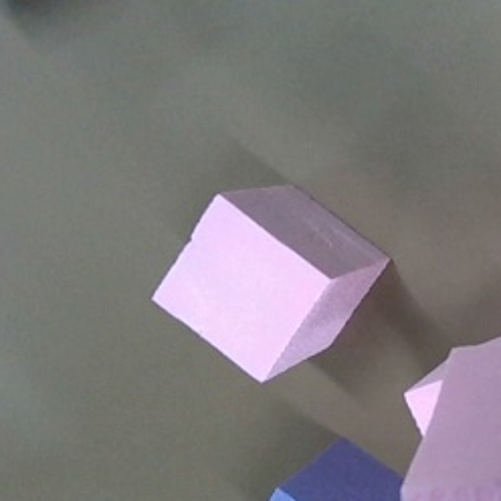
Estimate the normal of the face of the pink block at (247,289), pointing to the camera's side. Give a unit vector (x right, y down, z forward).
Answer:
x=-0.53, y=0.14, z=-0.83
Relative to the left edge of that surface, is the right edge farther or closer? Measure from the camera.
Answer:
Closer.
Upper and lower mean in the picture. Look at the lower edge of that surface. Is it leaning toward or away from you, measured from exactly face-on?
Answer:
Away.
